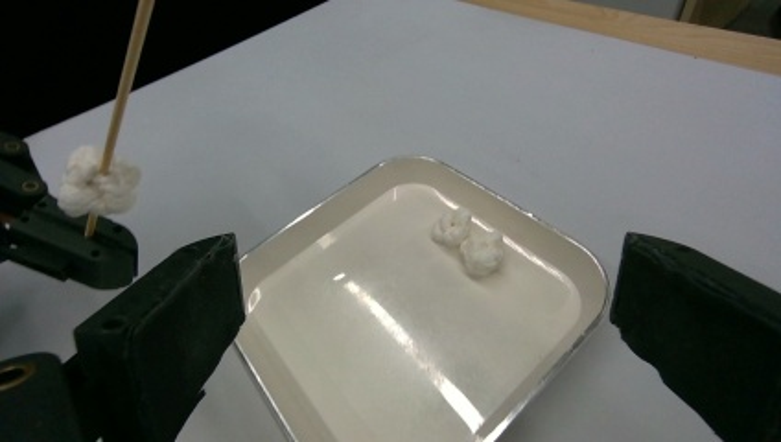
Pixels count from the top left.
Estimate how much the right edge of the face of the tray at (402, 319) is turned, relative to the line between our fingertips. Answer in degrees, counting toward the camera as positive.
11
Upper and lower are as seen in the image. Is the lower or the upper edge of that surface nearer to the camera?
lower
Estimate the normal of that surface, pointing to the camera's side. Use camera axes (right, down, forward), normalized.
x=-0.18, y=-0.66, z=-0.73
